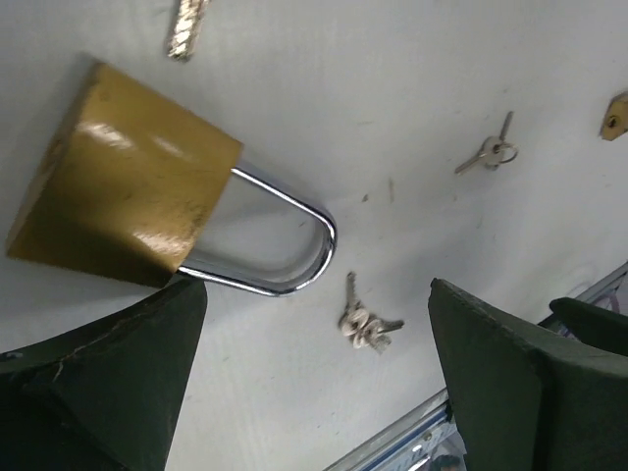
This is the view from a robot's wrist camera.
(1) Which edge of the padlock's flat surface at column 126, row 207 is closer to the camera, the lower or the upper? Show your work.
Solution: Normal (right, down, forward): (0.50, 0.46, -0.73)
Result: Upper
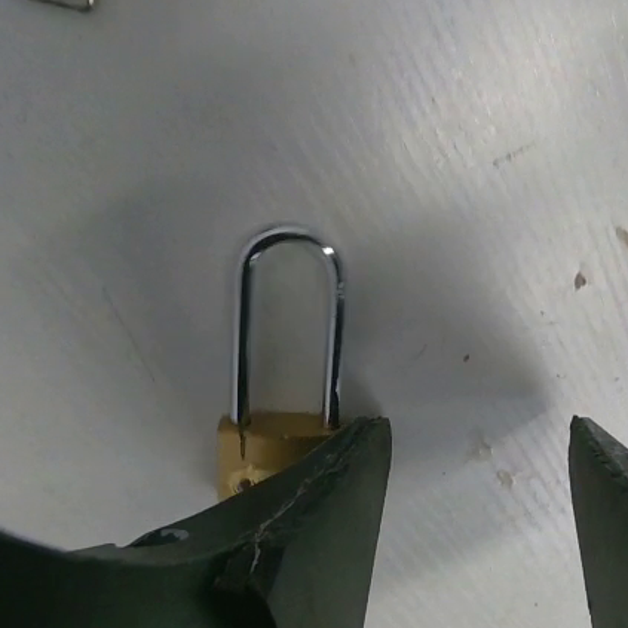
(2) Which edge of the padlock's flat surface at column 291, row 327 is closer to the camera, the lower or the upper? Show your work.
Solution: Normal (right, down, forward): (-0.01, 0.30, -0.95)
Result: Upper
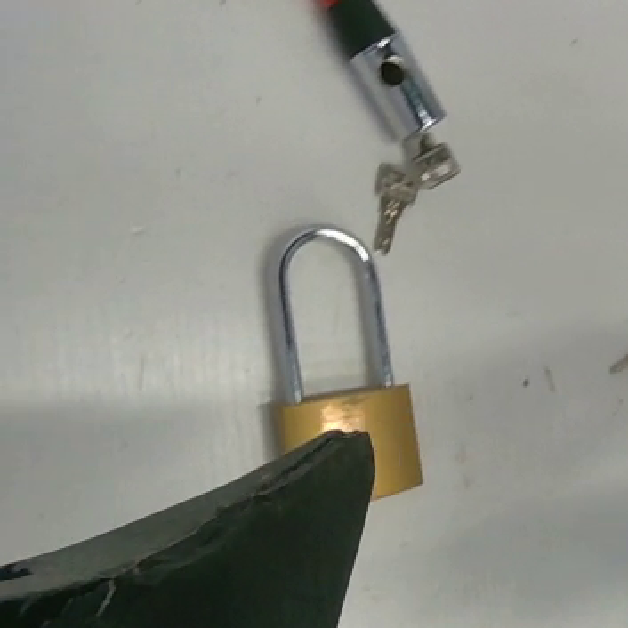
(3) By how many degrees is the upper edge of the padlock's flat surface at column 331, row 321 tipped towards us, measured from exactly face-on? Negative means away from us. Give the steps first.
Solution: Normal (right, down, forward): (0.39, -0.09, -0.92)
Result: -5
